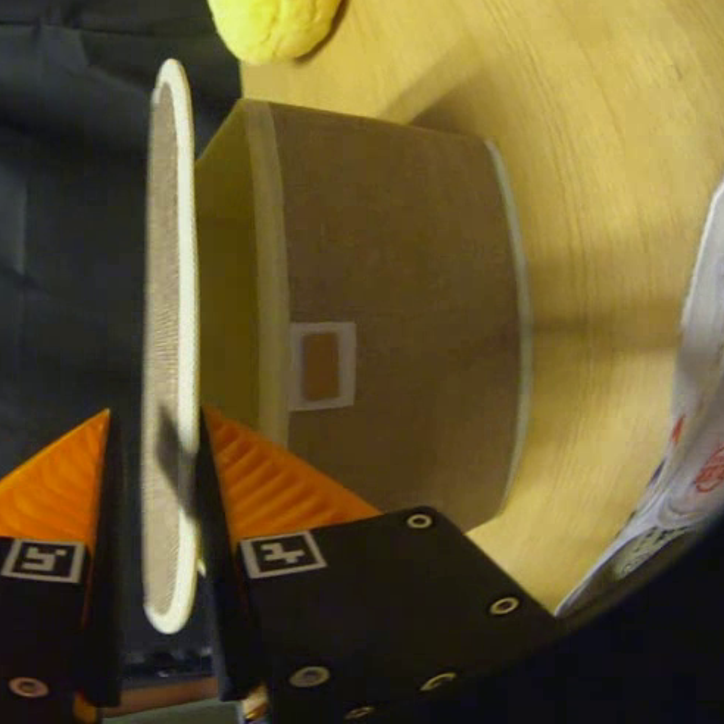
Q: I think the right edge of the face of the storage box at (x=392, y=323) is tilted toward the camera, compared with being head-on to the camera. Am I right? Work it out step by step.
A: Normal (right, down, forward): (0.61, 0.04, -0.79)
Result: No.
